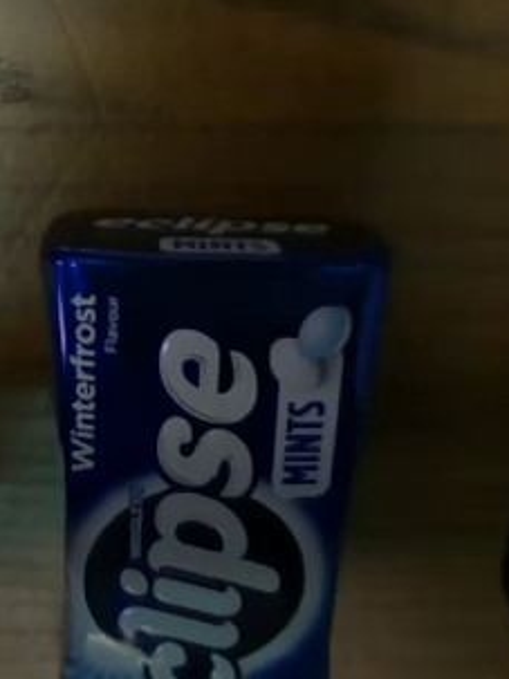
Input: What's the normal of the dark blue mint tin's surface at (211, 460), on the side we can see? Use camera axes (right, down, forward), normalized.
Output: x=0.11, y=0.33, z=-0.94
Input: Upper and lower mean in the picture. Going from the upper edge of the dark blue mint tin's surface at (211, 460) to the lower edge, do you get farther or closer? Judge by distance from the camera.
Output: Farther
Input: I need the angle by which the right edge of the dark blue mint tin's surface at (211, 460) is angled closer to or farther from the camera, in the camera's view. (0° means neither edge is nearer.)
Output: Farther from the camera by 3°
